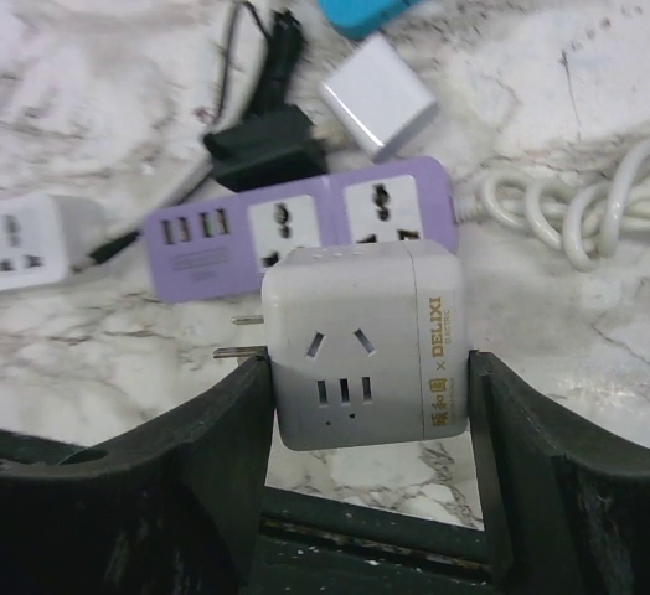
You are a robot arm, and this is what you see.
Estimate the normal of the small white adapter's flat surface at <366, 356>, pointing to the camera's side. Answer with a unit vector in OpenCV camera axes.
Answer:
(-0.09, 0.21, -0.97)
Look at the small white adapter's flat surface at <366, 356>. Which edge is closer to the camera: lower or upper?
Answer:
The upper edge.
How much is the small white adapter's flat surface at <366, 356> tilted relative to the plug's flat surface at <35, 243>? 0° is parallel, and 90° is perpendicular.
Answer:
15°.
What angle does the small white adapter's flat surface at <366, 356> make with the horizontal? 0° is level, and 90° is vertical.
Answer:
15°.
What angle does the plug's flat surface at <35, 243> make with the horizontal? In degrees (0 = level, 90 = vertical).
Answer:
1°.
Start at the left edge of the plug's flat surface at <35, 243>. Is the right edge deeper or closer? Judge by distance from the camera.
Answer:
Closer.
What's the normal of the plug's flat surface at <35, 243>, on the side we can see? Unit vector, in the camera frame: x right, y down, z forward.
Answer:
(-0.33, 0.11, -0.94)
